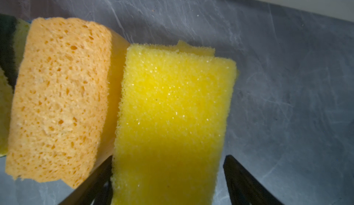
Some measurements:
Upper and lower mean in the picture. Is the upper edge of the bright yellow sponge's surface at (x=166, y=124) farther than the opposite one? No
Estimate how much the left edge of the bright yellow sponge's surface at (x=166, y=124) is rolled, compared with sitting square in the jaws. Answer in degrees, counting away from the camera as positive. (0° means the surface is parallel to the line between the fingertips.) 3
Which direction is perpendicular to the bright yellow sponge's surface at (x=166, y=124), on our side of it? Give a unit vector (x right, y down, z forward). (-0.01, 0.10, -0.99)
